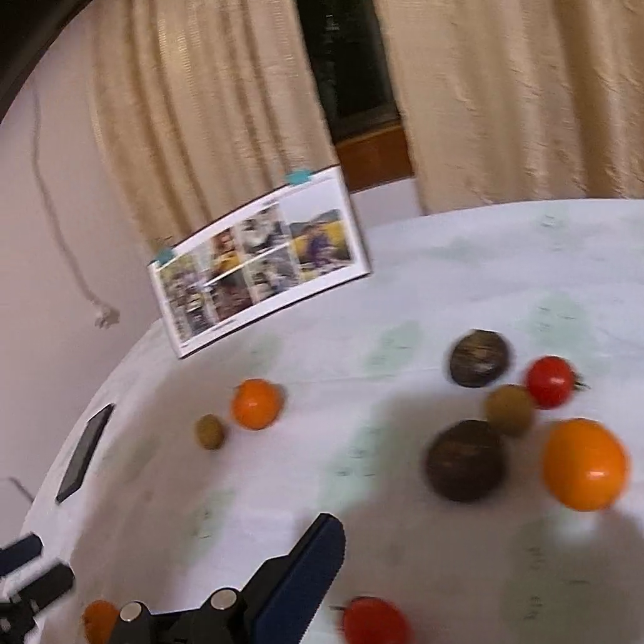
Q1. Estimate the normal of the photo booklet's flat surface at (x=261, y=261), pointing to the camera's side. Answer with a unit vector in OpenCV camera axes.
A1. (-0.22, 0.18, -0.96)

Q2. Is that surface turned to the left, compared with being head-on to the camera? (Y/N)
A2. Y

